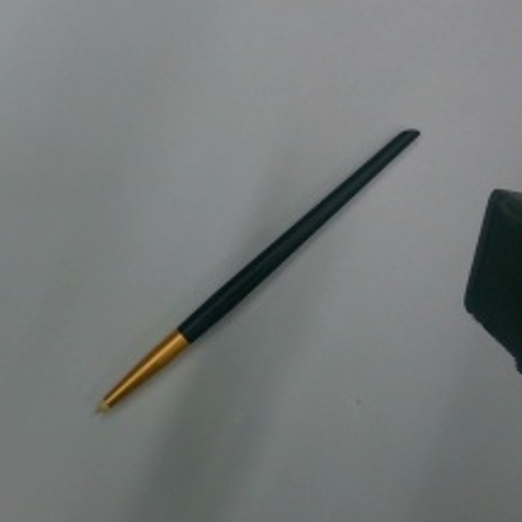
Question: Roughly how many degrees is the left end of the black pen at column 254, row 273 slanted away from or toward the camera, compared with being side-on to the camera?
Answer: 6° toward the camera.

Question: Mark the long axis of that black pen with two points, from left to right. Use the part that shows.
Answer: column 99, row 410 and column 415, row 129

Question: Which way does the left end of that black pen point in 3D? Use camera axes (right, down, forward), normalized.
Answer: x=-0.74, y=0.67, z=-0.12

